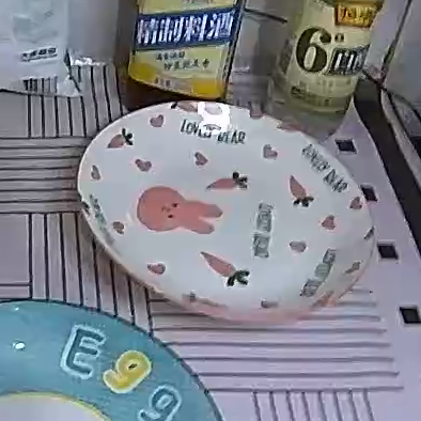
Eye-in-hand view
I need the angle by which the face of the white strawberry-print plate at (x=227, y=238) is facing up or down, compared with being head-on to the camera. 41 deg up.
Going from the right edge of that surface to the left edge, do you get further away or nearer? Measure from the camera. Nearer.
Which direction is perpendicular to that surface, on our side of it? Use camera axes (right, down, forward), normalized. x=0.21, y=-0.67, z=-0.71
